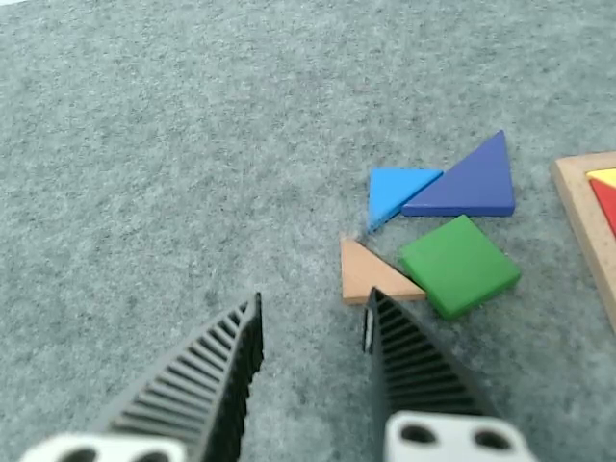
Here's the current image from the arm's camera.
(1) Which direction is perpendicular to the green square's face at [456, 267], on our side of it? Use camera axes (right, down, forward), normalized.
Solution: (-0.09, -0.42, -0.90)
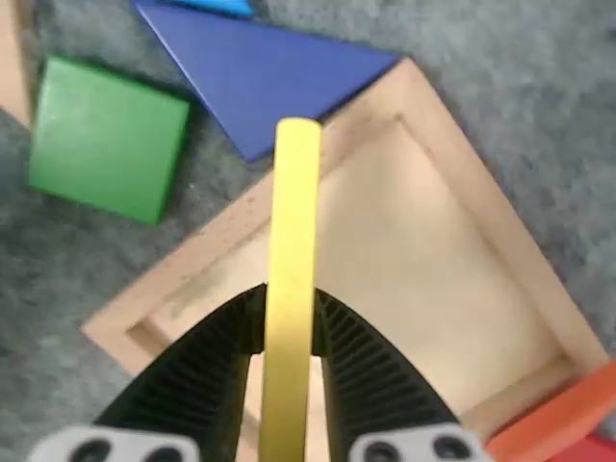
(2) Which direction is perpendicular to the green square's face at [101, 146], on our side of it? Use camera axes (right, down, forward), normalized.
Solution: (0.01, 0.34, -0.94)
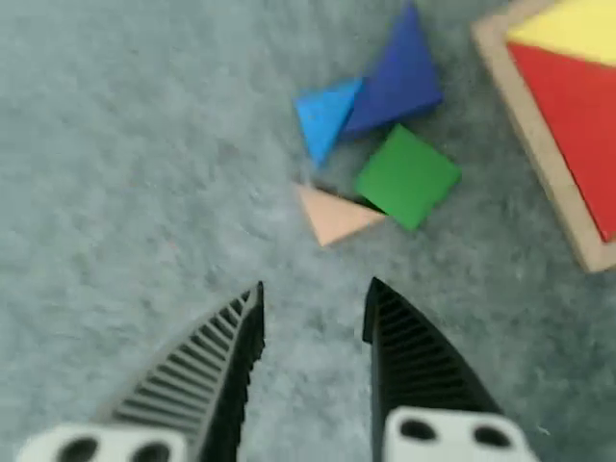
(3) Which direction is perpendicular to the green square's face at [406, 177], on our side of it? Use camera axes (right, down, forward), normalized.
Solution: (-0.11, 0.20, -0.97)
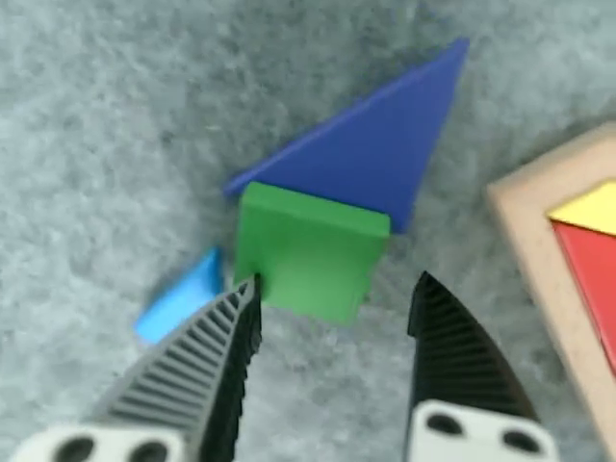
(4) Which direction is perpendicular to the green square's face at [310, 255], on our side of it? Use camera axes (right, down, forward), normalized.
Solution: (-0.13, 0.50, -0.86)
